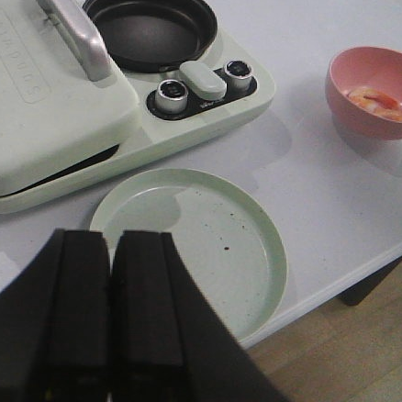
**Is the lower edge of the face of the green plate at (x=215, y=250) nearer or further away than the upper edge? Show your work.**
Normal (right, down, forward): [0.20, -0.54, -0.82]
Result: Nearer.

